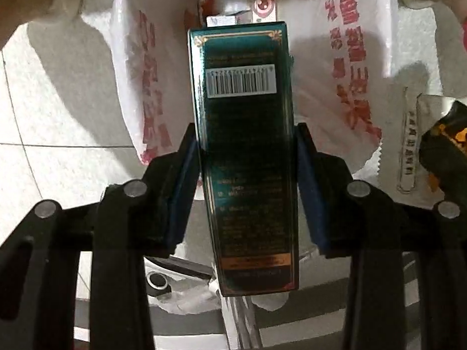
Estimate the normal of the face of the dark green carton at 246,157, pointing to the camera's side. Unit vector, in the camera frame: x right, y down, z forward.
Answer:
x=-0.02, y=0.33, z=-0.94
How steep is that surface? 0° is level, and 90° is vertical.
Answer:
18°
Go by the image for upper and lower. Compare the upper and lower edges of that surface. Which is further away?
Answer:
the lower edge
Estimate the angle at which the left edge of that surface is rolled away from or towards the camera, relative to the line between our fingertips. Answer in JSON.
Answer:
{"direction": "none", "degrees": 0}
